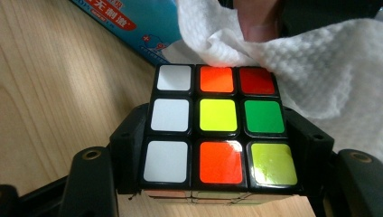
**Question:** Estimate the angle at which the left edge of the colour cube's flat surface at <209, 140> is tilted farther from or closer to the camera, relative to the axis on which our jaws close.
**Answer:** farther by 1 degree

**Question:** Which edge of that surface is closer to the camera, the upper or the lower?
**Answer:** lower

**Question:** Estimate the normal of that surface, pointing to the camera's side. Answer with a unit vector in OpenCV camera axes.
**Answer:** [-0.01, -0.53, -0.85]

